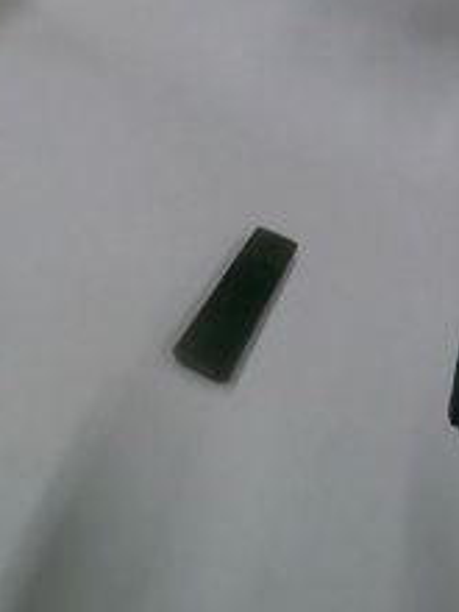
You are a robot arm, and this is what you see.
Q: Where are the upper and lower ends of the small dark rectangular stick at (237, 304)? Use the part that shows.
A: (279, 234) and (196, 373)
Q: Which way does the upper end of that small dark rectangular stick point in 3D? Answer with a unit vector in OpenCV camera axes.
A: x=0.41, y=-0.68, z=0.61
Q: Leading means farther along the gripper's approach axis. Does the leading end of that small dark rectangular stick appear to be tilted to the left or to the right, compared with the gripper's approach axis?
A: Right
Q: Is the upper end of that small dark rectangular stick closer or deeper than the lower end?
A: Deeper
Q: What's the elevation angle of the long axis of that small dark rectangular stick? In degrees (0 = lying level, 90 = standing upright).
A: 1 degree
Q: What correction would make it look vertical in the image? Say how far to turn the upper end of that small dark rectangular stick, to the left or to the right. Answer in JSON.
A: {"turn": "left", "degrees": 31}
